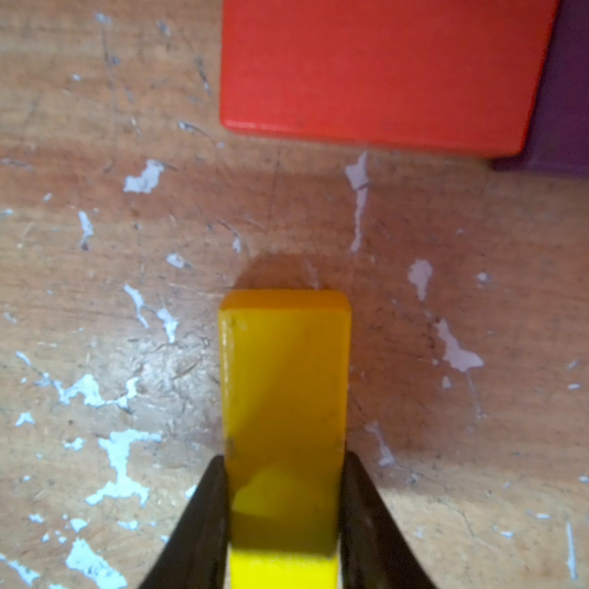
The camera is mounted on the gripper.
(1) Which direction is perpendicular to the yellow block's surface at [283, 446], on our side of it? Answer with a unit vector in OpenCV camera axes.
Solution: (0.02, 0.24, -0.97)
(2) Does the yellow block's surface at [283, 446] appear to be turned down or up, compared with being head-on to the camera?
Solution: Down.
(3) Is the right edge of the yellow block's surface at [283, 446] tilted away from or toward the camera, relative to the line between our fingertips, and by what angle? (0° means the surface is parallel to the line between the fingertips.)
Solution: 0 degrees.
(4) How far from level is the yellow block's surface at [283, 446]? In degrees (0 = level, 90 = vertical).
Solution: 4 degrees.
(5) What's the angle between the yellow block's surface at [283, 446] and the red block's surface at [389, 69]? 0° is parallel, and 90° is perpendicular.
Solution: 3 degrees.
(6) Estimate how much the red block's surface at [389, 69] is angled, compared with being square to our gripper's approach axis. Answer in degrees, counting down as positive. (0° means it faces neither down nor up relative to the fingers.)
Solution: -13
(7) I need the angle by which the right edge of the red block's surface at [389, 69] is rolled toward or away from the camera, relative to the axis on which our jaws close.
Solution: 2 degrees toward the camera.
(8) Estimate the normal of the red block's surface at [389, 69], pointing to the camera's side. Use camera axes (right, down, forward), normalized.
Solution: (-0.01, 0.28, -0.96)
